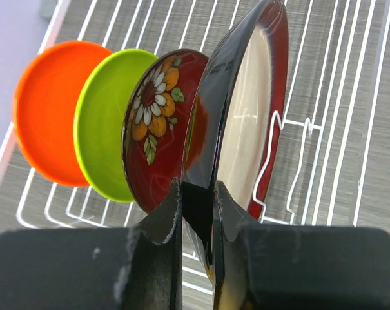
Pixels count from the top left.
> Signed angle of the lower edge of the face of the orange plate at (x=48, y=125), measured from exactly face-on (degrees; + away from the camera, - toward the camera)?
3
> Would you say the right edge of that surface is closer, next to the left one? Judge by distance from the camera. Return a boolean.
false
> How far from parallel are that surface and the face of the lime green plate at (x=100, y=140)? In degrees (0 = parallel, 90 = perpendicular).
1 degree
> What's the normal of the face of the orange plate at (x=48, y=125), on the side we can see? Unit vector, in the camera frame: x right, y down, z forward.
(0.87, 0.12, -0.47)
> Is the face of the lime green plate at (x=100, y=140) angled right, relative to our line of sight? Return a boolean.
true
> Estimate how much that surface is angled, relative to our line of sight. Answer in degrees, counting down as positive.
6
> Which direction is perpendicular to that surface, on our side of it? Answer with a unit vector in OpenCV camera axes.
(0.88, 0.11, -0.46)
